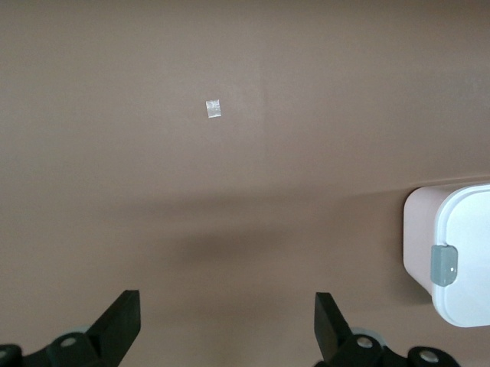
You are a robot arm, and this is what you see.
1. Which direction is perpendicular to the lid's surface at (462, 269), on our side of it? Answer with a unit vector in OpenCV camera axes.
[0.09, 0.15, -0.99]
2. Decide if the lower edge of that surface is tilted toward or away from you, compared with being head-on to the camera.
away
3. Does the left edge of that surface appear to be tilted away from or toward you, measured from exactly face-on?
toward
